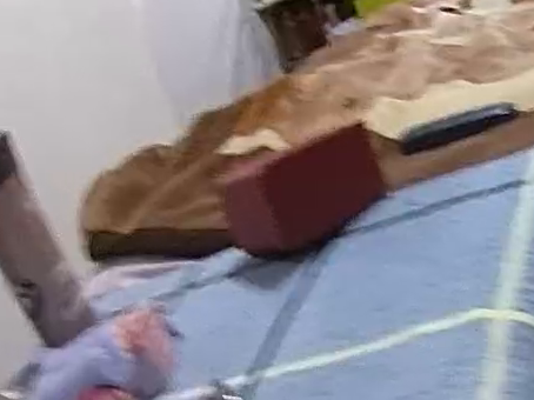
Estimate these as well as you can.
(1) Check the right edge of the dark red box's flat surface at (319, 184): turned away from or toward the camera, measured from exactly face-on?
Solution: Away
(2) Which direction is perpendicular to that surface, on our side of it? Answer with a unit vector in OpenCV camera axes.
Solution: x=0.38, y=-0.07, z=-0.92
